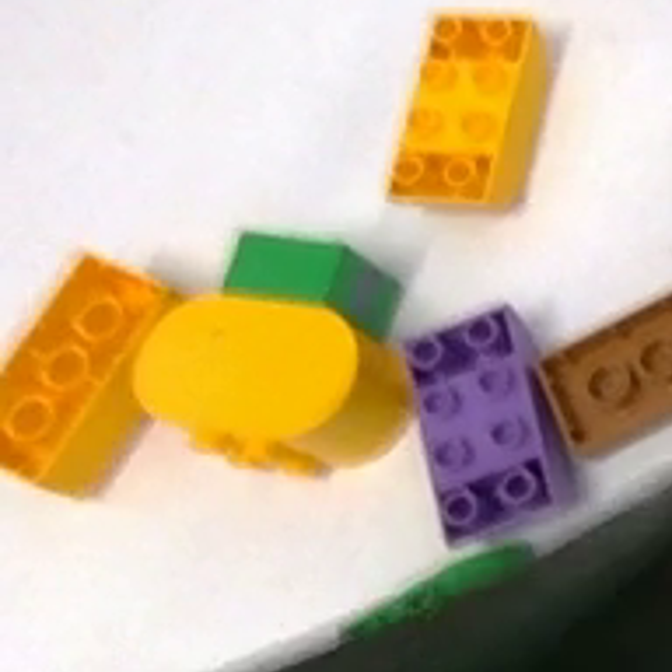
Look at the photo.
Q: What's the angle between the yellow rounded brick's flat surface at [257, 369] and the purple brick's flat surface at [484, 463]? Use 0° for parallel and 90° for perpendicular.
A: 2°
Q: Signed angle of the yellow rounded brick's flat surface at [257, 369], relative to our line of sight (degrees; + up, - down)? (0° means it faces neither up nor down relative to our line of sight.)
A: 22
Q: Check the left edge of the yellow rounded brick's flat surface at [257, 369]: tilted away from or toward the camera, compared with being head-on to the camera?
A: away
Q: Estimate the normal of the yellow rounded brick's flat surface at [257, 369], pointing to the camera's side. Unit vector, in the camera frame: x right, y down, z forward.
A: x=-0.50, y=-0.33, z=-0.80
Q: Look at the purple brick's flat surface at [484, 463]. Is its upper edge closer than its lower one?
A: no
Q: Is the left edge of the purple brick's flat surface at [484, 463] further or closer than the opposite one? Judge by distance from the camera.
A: further
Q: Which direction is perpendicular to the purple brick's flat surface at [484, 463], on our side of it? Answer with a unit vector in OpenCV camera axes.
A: x=-0.47, y=-0.35, z=-0.81
